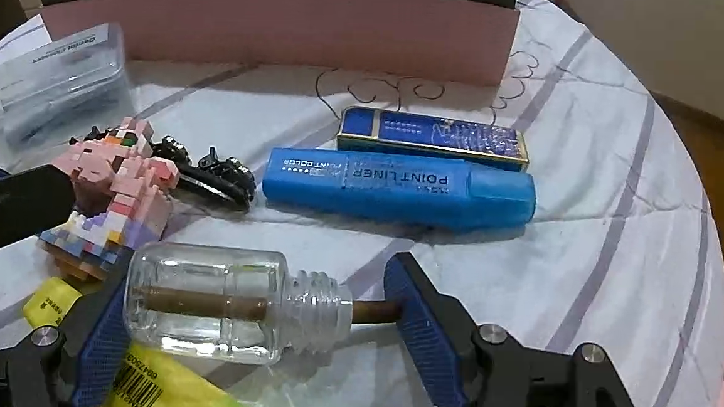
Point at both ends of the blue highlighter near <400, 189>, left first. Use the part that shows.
<264, 171> and <535, 207>
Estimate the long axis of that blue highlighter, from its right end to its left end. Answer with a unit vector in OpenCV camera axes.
[-0.99, -0.14, 0.05]
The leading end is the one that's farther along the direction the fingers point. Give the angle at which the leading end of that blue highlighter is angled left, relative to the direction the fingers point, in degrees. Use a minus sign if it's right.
71
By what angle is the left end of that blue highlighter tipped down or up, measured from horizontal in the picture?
8 deg up
